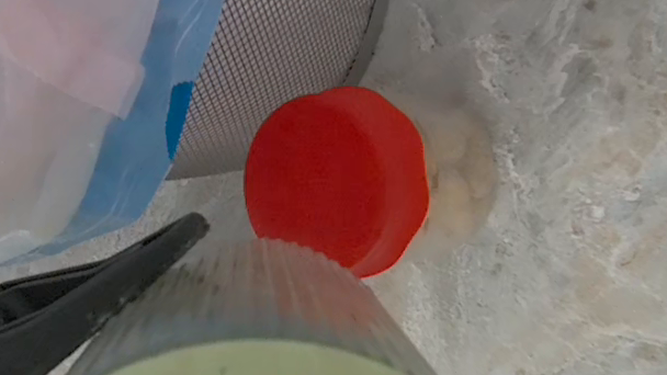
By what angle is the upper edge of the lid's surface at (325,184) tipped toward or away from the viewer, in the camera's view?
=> 3° toward
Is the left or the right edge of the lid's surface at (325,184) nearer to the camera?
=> right
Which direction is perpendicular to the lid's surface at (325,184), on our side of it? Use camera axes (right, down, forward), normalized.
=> x=-0.43, y=0.05, z=-0.90
